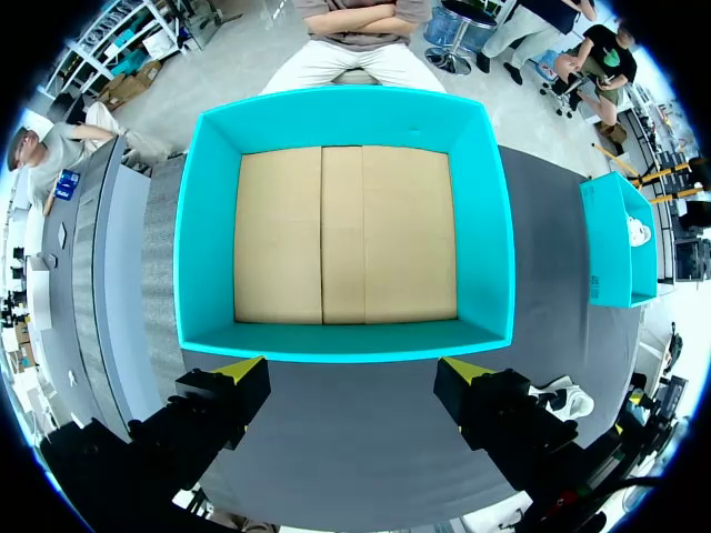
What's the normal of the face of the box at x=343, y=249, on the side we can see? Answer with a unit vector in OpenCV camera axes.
(0.02, -0.03, -1.00)

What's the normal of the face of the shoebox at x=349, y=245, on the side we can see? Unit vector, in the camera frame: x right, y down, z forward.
(0.02, -0.03, -1.00)

